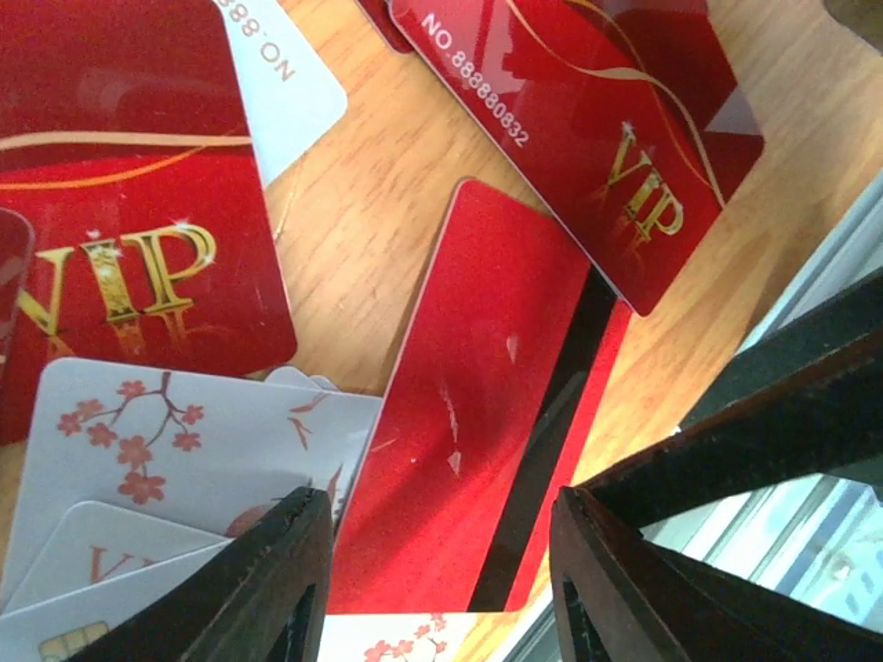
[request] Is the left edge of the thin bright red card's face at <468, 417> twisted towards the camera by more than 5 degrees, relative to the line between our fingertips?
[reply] yes
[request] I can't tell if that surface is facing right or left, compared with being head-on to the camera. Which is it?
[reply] right
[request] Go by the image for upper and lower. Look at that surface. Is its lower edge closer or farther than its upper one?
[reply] farther
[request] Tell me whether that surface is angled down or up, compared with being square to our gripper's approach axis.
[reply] up
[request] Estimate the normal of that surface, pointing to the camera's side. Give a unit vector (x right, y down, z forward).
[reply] [0.47, 0.22, -0.85]
